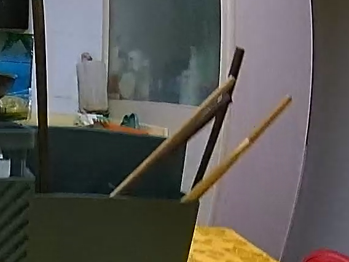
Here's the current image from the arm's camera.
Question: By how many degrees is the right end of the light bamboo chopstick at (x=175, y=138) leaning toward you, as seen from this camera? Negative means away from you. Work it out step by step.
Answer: Ends: right (x=237, y=81); left (x=112, y=197)
Axis, left to right (right, down, forward): (0.72, -0.69, 0.04)
Result: -2

